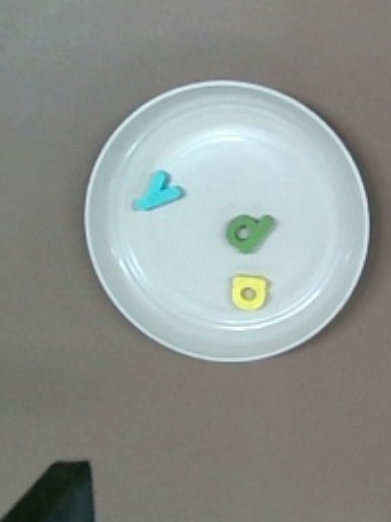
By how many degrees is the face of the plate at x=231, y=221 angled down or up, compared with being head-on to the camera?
down by 10 degrees
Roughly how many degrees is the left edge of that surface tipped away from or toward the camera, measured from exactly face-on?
away from the camera by 11 degrees
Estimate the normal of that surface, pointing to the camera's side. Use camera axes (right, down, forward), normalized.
[-0.24, 0.22, -0.95]
